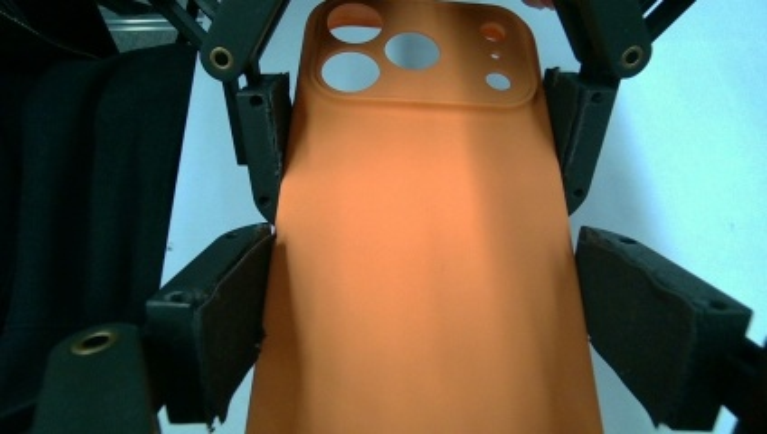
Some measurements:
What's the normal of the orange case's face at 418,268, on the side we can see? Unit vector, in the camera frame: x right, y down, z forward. x=0.03, y=-0.32, z=-0.95
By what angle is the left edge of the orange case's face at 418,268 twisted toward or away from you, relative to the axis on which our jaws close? 1 deg toward me
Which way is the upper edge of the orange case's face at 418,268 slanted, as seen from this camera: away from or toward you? Away from me
